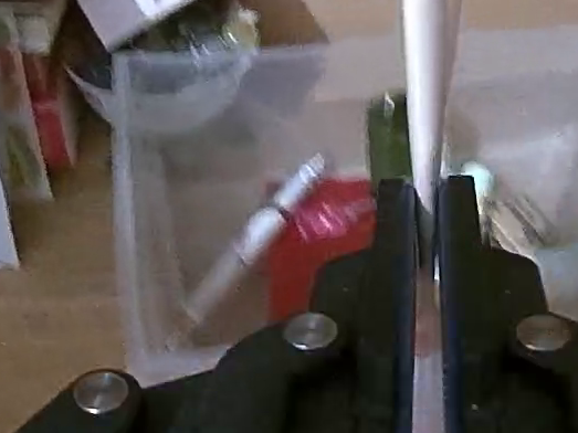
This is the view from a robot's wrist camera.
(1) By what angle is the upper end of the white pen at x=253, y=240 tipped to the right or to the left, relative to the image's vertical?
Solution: Right by 40 degrees.
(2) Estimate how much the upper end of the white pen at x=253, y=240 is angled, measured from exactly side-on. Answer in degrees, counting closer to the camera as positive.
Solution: -43
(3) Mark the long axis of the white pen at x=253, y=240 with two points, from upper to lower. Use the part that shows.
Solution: x=323, y=155 and x=184, y=324
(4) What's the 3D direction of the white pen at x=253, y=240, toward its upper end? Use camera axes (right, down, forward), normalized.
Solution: (0.44, -0.56, 0.70)
